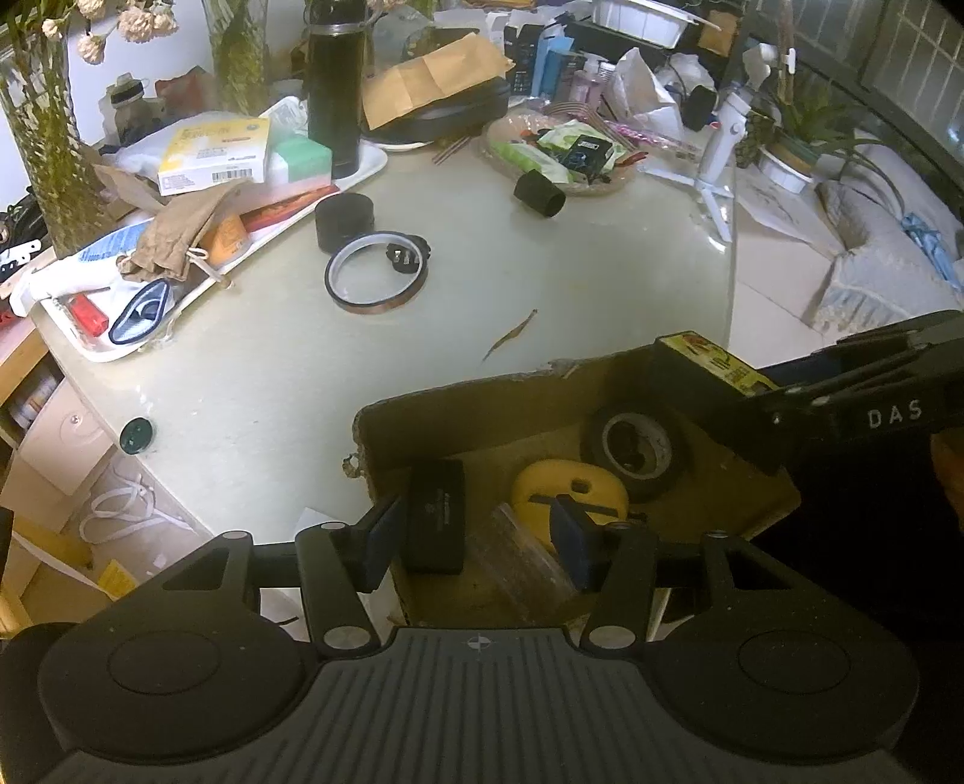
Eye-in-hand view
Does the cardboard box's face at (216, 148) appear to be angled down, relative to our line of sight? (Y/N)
N
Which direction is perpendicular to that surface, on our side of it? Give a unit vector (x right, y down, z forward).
[0.29, -0.49, -0.82]
